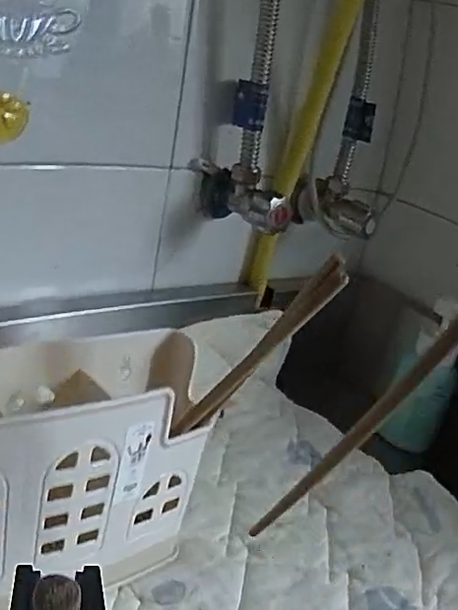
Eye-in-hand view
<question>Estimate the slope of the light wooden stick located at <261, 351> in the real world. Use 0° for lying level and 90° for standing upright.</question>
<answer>63 deg</answer>
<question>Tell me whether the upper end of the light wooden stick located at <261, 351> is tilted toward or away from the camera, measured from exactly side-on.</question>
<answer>toward the camera</answer>
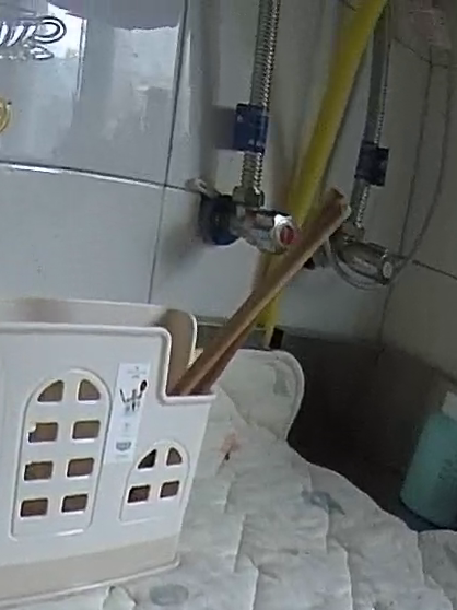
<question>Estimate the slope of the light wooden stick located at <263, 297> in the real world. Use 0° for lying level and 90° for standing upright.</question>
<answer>62 deg</answer>
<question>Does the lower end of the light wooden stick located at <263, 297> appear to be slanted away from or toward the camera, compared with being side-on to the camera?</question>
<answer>away from the camera</answer>
